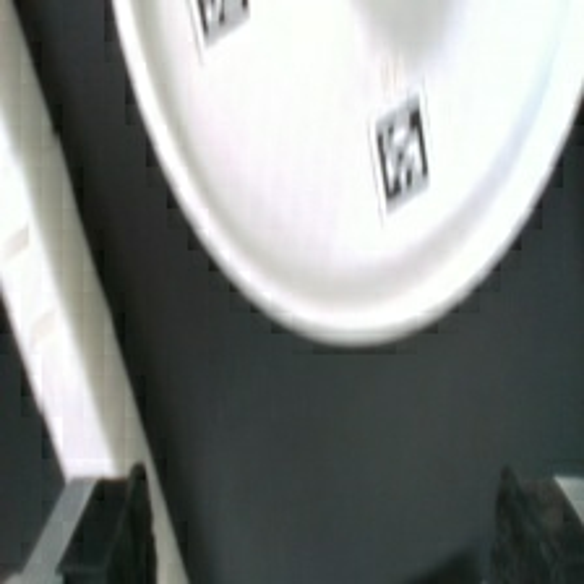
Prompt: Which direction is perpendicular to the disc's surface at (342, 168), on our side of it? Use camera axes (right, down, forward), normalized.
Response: (0.07, 0.30, -0.95)

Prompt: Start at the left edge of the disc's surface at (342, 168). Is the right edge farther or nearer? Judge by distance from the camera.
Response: farther

